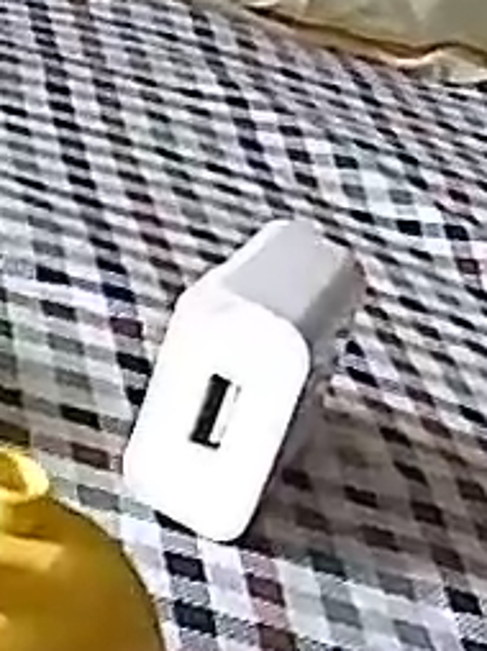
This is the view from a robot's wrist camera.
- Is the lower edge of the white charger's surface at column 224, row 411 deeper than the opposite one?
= Yes.
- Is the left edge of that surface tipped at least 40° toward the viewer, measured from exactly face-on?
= No.
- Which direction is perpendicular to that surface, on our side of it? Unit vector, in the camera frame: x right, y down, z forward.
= x=-0.29, y=0.24, z=-0.93
